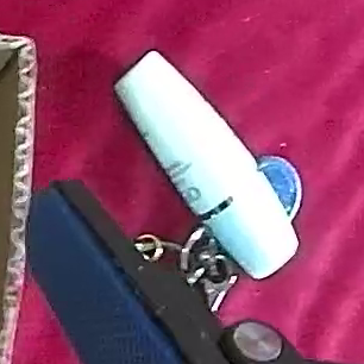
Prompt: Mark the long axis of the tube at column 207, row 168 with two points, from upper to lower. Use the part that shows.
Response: column 131, row 68 and column 277, row 270

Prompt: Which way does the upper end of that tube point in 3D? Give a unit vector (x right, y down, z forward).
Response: [-0.62, -0.78, -0.12]

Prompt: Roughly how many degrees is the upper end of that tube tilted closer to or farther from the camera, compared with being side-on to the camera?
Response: 7° closer to the camera.

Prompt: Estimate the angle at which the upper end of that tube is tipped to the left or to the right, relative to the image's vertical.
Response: 36° to the left.

